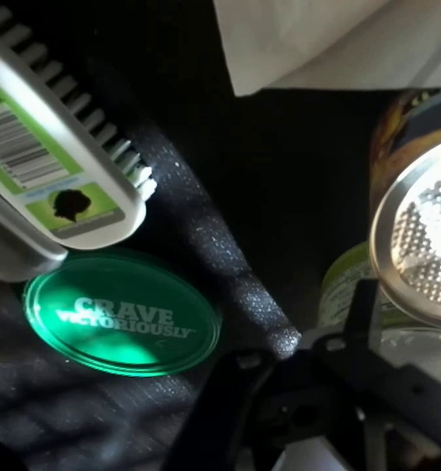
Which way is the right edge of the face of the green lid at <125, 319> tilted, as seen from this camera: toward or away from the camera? Toward
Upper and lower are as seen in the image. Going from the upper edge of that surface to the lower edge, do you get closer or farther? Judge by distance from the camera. Farther
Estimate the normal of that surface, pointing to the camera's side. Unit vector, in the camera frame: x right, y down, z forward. (-0.21, 0.63, -0.75)
